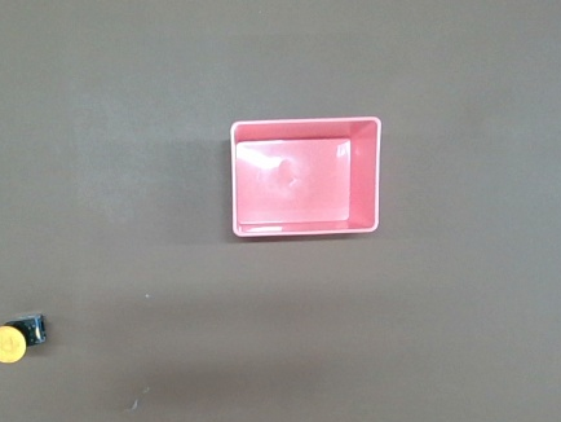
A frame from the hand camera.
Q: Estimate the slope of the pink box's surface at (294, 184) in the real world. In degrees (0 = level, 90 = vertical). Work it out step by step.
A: Normal (right, down, forward): x=0.16, y=-0.01, z=-0.99
Up: x=0.16, y=-0.01, z=-0.99
Result: 0 degrees
